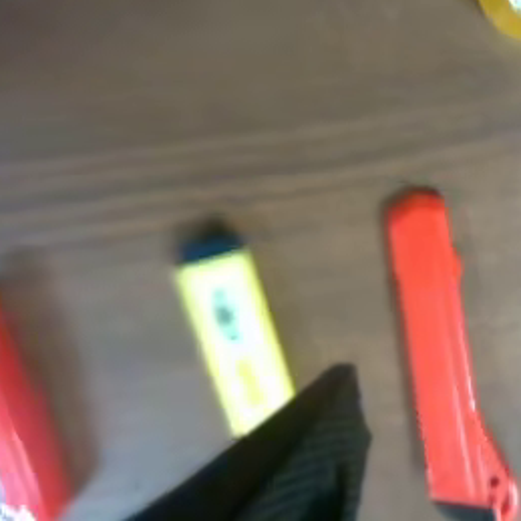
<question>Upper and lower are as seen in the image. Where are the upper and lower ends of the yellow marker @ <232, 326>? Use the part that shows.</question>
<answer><196, 232> and <269, 422></answer>
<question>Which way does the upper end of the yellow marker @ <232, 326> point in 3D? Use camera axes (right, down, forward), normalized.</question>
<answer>[-0.34, -0.92, -0.17]</answer>
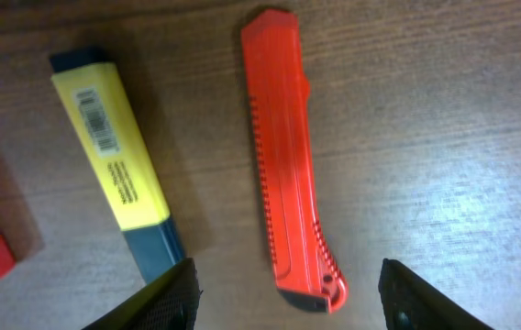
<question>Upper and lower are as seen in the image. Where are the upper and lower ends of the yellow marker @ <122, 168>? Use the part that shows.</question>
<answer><74, 49> and <165, 273></answer>
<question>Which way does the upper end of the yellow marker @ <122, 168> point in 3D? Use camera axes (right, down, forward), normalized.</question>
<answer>[-0.24, -0.93, -0.28]</answer>
